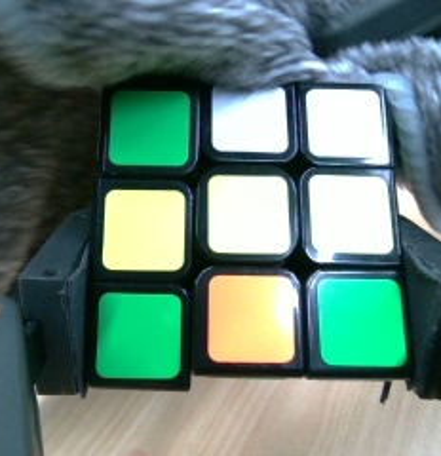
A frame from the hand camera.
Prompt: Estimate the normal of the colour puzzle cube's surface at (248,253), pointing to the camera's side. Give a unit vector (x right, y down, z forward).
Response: [0.06, -0.21, -0.98]

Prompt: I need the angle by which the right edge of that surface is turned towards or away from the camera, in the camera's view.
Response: 7° away

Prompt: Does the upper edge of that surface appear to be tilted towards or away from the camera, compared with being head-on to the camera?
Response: away

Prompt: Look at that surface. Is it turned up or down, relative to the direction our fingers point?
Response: up

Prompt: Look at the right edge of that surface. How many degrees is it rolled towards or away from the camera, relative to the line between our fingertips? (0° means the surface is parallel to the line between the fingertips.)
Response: 1° towards

